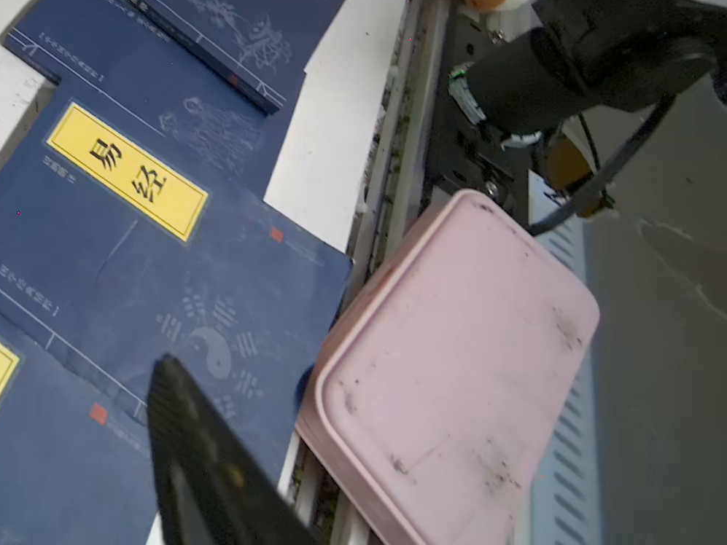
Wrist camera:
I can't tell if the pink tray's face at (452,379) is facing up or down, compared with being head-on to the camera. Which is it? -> Up.
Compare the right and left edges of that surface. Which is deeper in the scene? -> The right edge.
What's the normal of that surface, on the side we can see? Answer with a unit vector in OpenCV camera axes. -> [0.63, -0.35, -0.70]
